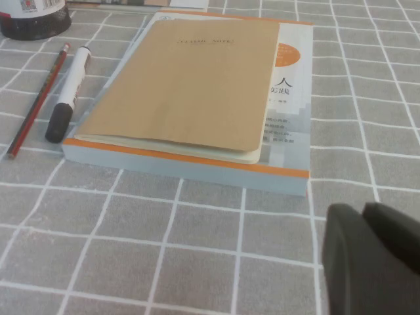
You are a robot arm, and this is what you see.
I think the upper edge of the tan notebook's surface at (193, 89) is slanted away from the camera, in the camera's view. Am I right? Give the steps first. Normal (right, down, forward): [0.01, -0.73, -0.69]
Result: Yes.
